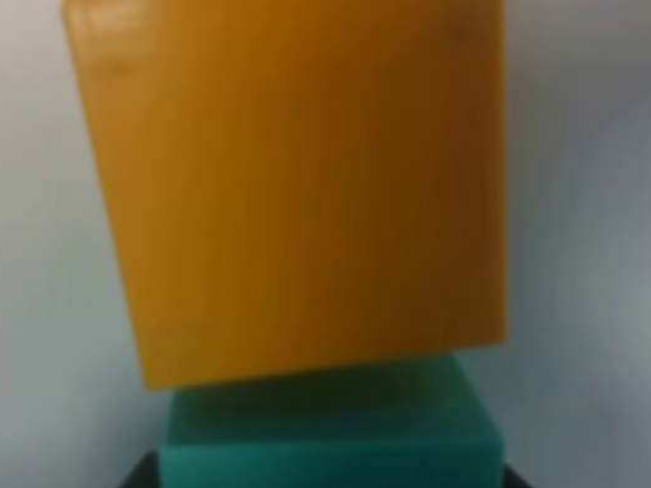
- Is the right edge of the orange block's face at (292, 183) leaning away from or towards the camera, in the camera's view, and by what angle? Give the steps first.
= Normal (right, down, forward): (0.13, 0.28, -0.95)
Result: 5 degrees away from the camera
